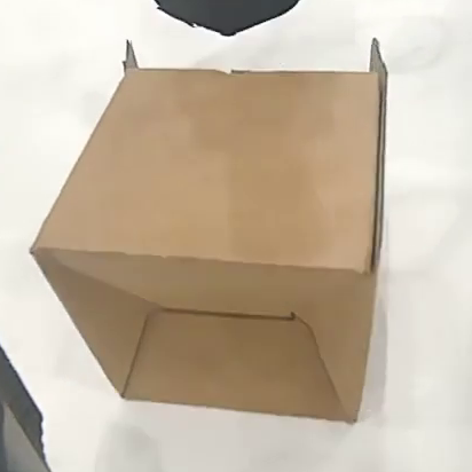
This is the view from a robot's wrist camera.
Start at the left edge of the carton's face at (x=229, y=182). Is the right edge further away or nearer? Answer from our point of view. Nearer
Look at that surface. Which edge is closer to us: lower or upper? Lower
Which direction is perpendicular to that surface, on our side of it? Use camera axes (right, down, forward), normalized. [-0.14, -0.67, -0.73]
